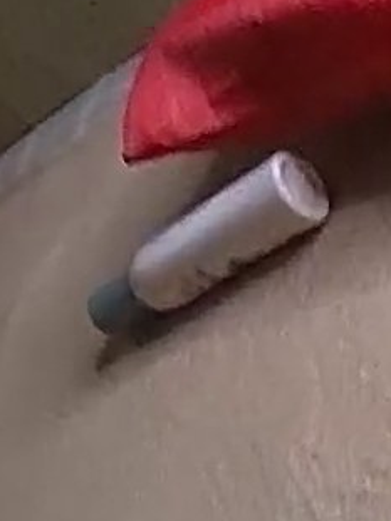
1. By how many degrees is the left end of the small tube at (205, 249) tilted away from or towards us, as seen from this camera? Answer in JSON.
{"direction": "away", "degrees": 35}
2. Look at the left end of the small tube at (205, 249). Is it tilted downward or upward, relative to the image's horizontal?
Down
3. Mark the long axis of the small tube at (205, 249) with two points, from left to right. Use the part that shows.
(95, 327) and (318, 177)
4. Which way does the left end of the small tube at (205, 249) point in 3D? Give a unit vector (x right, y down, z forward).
(-0.67, 0.47, 0.58)
